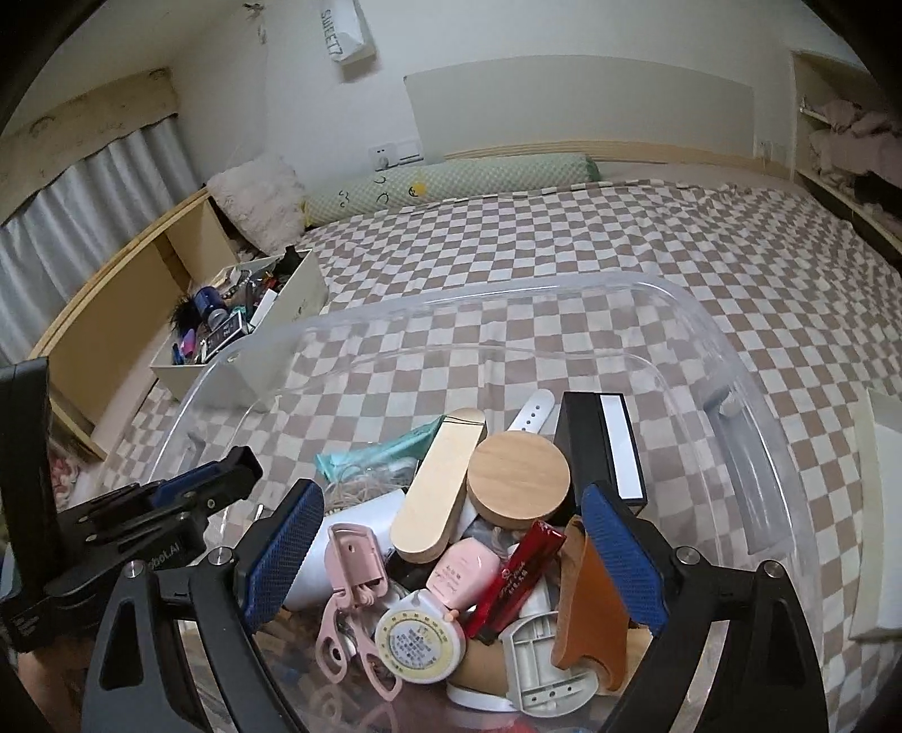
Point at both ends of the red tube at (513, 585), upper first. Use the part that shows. (551, 526) and (471, 642)
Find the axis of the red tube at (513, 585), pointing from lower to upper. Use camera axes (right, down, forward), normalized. (0.50, -0.85, 0.17)
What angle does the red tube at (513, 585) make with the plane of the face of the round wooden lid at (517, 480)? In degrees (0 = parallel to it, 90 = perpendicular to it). 30°
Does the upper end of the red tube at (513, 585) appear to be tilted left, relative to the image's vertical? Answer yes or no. no
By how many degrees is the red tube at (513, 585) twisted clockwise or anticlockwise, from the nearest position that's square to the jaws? clockwise by 32°
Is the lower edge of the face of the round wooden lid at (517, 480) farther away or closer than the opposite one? closer
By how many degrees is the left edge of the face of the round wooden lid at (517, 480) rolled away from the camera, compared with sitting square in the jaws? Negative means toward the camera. 1
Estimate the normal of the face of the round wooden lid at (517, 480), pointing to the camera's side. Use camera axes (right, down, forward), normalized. (-0.03, -0.75, -0.66)
